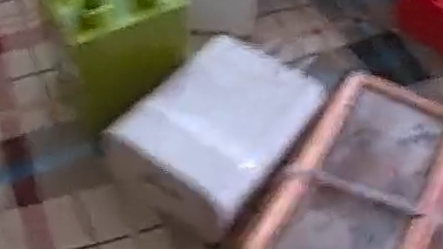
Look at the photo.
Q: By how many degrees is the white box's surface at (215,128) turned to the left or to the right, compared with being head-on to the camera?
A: 6° right
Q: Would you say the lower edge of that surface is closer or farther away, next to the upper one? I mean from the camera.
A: Closer
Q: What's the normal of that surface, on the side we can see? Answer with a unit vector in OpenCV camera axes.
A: [0.09, -0.64, -0.77]
